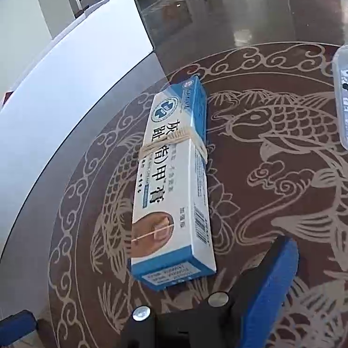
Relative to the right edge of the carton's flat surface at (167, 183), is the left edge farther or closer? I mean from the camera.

Farther

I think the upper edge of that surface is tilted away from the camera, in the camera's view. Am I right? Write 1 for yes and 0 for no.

1

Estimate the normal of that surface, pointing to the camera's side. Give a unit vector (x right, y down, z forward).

x=-0.53, y=-0.58, z=-0.62

